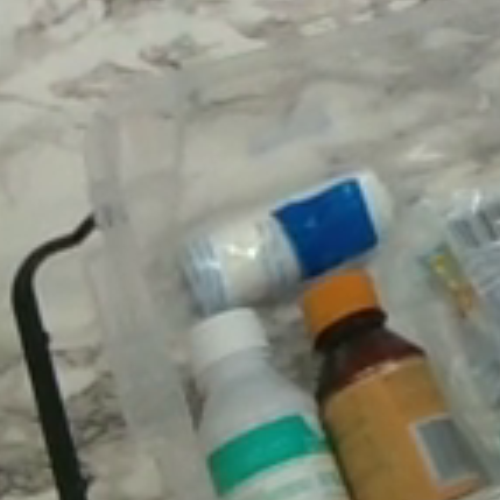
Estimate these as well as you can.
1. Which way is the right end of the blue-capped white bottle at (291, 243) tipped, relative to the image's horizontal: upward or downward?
upward
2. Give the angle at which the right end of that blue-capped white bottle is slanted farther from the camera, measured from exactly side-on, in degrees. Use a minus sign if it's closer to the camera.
12
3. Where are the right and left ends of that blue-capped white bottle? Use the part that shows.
(392, 199) and (188, 287)
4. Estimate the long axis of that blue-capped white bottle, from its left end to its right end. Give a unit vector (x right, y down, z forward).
x=0.91, y=-0.36, z=0.18
